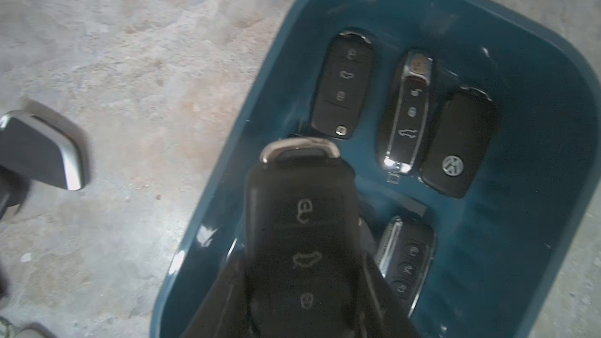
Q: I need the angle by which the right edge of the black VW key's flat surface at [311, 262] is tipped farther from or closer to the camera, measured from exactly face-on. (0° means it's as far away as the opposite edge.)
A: 5° farther.
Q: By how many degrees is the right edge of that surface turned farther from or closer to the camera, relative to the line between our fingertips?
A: 2° farther.
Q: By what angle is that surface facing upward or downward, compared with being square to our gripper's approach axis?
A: 27° up.
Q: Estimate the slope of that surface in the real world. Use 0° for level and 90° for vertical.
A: 8°.
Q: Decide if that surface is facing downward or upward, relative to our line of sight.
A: Down.
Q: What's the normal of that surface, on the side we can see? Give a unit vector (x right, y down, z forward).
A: [0.04, 0.23, -0.97]
